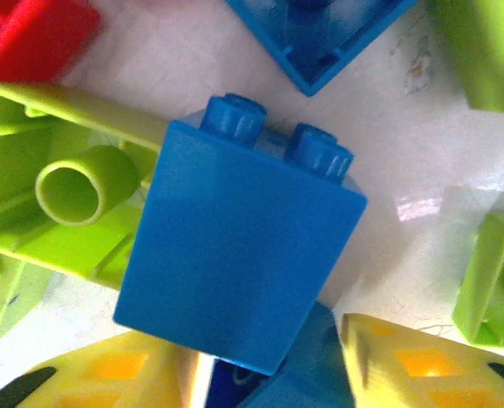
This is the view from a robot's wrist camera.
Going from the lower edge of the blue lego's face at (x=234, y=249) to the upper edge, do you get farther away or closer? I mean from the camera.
Closer.
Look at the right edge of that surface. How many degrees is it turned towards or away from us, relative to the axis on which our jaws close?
2 degrees towards us.
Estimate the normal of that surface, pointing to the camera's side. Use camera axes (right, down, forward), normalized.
x=-0.07, y=0.33, z=-0.94
